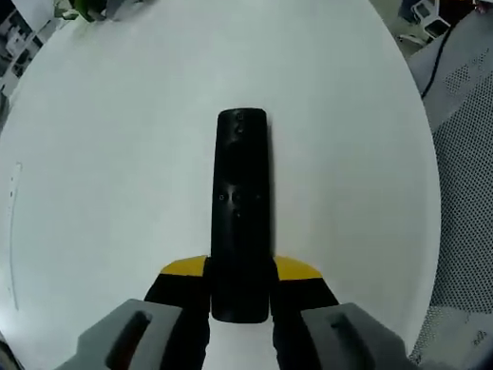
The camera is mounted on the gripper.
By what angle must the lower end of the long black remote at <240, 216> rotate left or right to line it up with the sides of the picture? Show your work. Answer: Ends: lower <237, 322>; upper <243, 108>
Result: Turn it 1° right.
